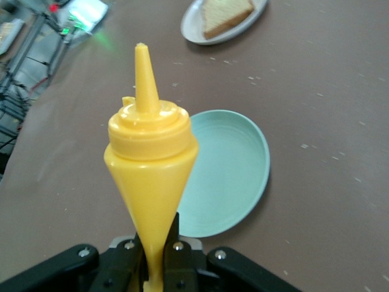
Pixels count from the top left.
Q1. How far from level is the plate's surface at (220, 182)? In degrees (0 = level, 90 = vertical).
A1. 1 degree

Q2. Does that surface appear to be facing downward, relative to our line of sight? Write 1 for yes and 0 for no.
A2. 0

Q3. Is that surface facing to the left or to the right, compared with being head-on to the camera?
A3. Left

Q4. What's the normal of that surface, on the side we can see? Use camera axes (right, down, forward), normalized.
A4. [-0.50, -0.45, -0.74]

